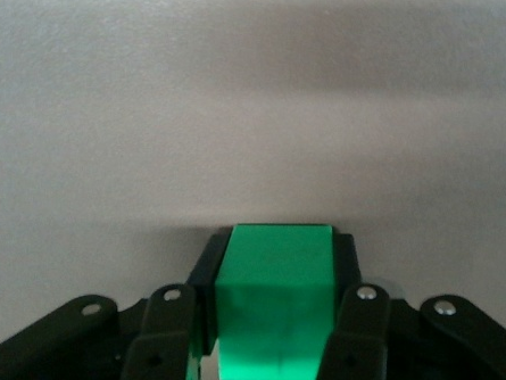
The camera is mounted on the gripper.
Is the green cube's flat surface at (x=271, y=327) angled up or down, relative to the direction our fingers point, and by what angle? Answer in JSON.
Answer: {"direction": "down", "degrees": 3}
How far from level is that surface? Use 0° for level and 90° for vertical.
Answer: 5°
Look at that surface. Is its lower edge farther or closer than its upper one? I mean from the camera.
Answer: farther
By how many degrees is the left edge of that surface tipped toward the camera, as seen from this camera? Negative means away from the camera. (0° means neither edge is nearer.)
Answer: -5
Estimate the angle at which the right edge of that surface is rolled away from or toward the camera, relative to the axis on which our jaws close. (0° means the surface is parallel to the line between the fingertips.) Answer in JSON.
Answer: {"direction": "none", "degrees": 0}
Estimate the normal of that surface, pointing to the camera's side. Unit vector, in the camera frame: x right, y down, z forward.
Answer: x=-0.12, y=0.31, z=-0.94
